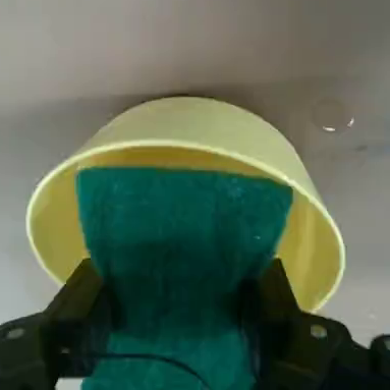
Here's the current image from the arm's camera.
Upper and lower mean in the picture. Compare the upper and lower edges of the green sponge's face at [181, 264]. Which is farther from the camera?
Lower.

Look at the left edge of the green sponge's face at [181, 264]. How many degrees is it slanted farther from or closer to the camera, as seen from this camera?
Farther by 3 degrees.

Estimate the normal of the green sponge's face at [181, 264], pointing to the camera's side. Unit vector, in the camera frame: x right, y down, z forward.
[-0.01, 0.34, -0.94]

